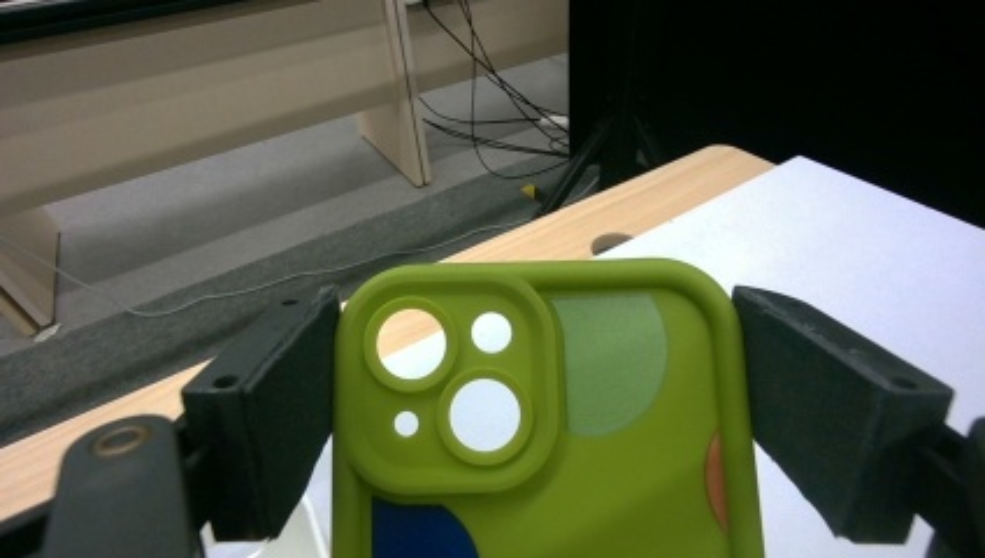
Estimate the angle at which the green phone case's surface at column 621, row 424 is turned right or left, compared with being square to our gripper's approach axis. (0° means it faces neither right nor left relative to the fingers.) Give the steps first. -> Normal (right, down, forward): [0.00, -0.06, -1.00]
Fingers: [0.00, -0.30, 0.95]
Result: 0°.
